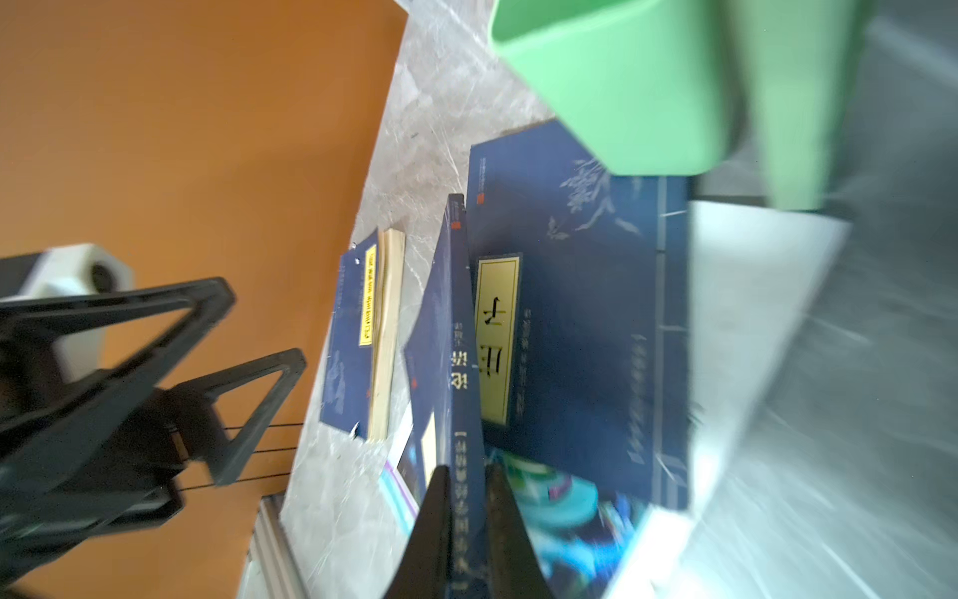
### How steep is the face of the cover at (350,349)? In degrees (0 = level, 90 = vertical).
4 degrees

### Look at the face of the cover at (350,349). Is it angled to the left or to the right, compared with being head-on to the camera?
Left

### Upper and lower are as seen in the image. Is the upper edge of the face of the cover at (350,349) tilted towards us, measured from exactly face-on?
No

